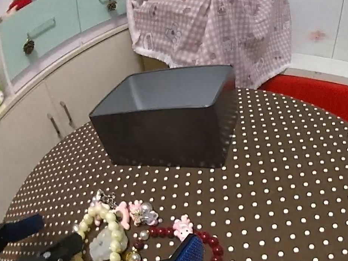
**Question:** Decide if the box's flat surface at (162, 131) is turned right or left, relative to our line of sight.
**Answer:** Left.

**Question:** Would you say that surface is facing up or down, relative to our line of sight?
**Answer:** Down.

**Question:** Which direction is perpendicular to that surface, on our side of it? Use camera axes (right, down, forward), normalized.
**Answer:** x=-0.34, y=0.61, z=-0.72

